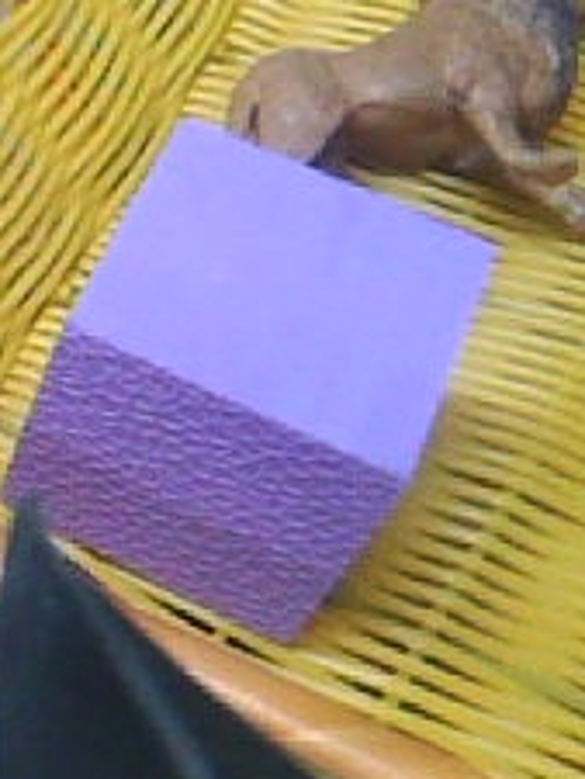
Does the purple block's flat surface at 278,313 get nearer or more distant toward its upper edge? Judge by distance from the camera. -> More distant.
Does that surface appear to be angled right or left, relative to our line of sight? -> Right.
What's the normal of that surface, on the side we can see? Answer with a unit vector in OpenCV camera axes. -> x=0.30, y=-0.57, z=-0.77
